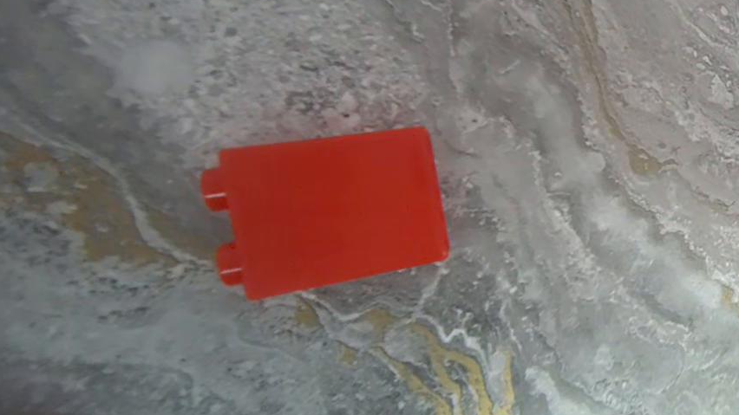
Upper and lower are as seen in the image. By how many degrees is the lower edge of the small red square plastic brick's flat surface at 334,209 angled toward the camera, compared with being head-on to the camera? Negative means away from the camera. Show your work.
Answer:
Normal (right, down, forward): x=-0.15, y=0.05, z=-0.99
Result: -3
